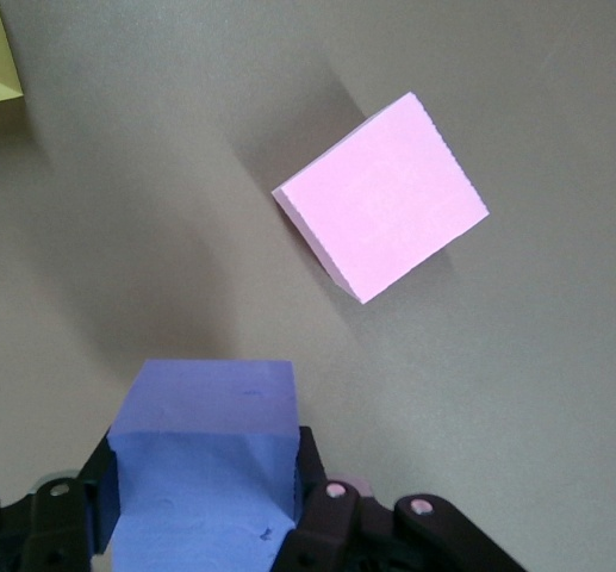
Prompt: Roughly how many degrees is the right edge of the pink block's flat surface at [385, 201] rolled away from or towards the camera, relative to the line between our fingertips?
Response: towards by 1 degree

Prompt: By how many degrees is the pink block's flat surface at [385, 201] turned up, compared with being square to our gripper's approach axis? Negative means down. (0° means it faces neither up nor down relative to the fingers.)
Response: -4

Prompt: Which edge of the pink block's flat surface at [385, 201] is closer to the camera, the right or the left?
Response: left

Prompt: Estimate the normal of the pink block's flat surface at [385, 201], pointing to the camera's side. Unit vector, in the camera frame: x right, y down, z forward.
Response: x=0.13, y=0.15, z=-0.98

